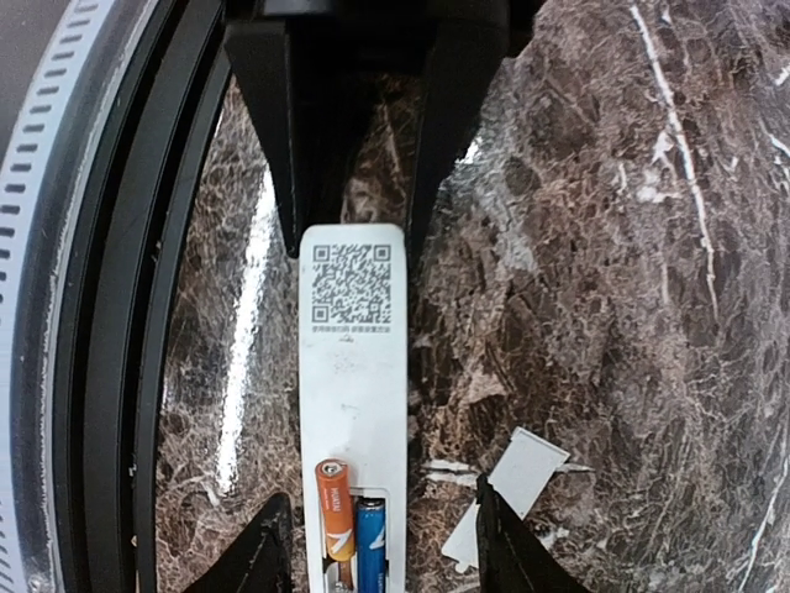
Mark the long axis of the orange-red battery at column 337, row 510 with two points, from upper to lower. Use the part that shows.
column 331, row 459 and column 343, row 561
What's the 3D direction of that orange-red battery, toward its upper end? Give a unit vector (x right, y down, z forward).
(-0.03, -0.98, -0.20)
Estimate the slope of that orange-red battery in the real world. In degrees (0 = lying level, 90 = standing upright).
15°
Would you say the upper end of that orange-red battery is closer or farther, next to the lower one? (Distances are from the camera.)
closer
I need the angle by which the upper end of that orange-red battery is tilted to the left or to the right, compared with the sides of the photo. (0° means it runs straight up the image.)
7° left
